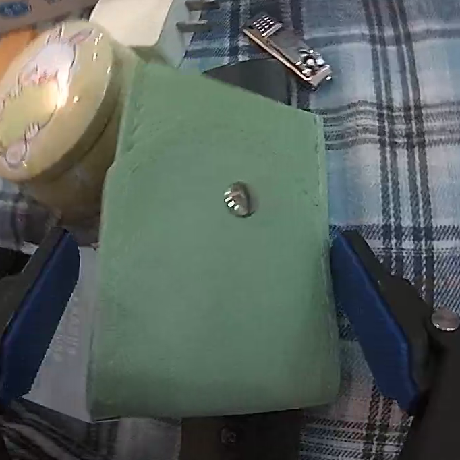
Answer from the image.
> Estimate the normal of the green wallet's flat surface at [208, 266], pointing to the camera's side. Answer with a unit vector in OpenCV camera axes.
(0.11, -0.27, -0.96)
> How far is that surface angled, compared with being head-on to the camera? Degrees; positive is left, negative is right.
-4
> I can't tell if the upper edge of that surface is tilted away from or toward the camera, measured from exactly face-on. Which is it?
Away.
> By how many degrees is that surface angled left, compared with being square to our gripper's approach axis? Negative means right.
-4
